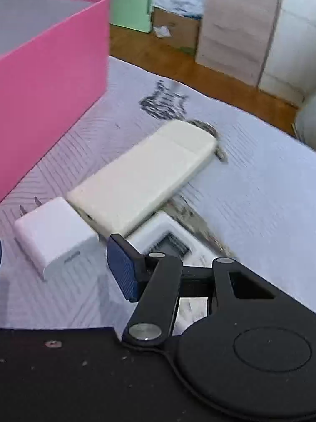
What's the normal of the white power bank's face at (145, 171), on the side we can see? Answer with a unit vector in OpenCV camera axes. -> x=0.19, y=-0.61, z=-0.77
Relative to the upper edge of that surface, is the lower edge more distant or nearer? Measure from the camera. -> nearer
